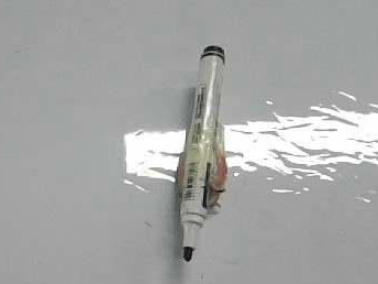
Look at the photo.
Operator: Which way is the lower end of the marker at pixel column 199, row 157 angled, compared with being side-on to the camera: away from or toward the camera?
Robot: toward
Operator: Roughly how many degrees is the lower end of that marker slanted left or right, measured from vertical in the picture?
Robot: 8° left
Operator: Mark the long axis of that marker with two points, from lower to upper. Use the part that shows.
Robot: column 186, row 260 and column 214, row 46
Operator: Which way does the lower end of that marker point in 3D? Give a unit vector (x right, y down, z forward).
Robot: x=-0.11, y=0.88, z=-0.47
